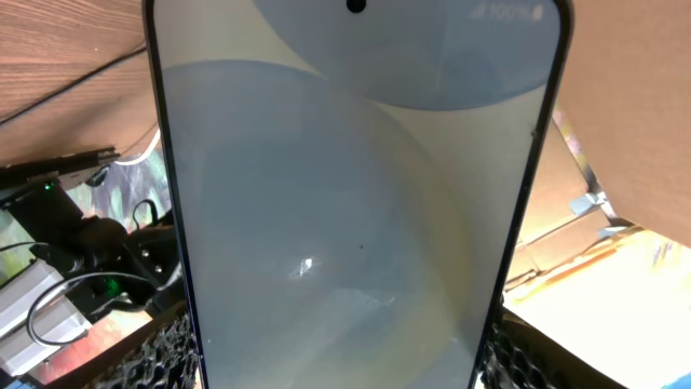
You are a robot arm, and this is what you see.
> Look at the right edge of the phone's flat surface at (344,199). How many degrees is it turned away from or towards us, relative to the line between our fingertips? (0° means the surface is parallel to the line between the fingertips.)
0 deg
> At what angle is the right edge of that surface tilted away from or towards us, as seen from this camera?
0 deg
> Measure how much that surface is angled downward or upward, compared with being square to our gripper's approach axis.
5 deg up
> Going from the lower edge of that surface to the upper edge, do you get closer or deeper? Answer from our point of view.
closer
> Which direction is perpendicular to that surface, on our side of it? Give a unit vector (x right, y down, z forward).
x=0.00, y=0.35, z=-0.94
